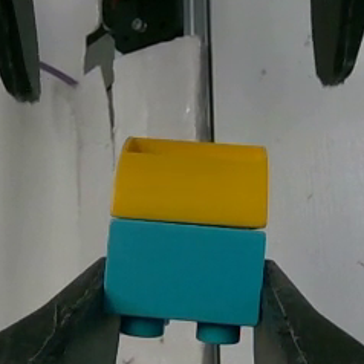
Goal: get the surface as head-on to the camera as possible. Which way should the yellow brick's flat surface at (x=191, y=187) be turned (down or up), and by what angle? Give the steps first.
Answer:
Normal (right, down, forward): [-0.04, -0.37, -0.93]
Result: Turn it 21° down.
